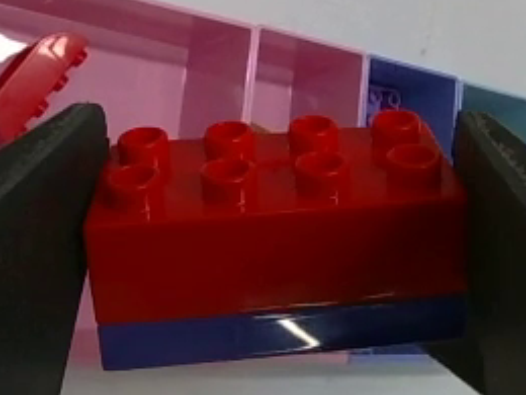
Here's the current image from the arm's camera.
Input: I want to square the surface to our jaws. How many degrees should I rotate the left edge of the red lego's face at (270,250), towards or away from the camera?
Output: Turn it 4 degrees away from the camera.
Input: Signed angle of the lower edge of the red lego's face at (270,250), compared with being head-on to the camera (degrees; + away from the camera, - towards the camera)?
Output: 33
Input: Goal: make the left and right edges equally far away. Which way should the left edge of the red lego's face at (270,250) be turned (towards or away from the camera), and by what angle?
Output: Turn it 2 degrees away from the camera.
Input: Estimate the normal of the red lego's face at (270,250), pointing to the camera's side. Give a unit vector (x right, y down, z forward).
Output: x=0.02, y=0.48, z=-0.87
